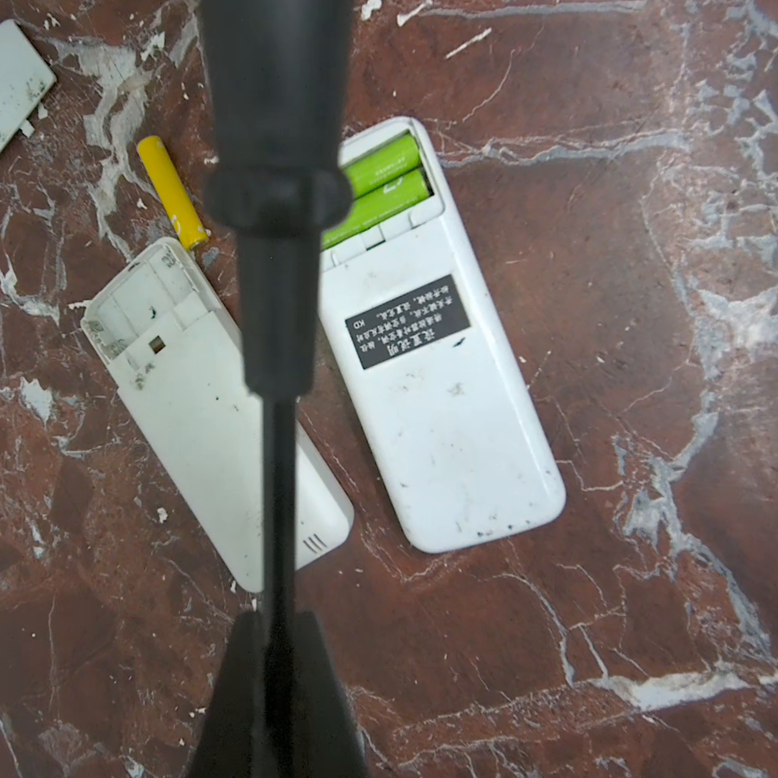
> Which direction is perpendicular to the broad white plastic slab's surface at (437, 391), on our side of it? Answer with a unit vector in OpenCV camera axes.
[-0.10, 0.19, -0.98]
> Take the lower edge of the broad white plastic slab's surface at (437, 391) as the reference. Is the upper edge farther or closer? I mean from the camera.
closer
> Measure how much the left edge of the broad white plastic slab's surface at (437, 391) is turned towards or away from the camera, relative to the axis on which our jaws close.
17° away
